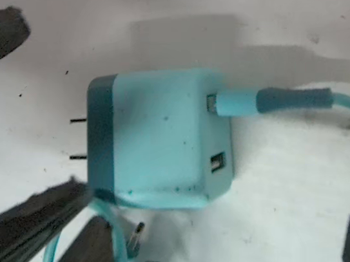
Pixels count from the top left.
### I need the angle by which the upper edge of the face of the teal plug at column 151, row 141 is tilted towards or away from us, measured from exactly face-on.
8 degrees towards

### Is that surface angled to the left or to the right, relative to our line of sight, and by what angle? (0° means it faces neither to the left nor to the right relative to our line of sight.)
31 degrees left

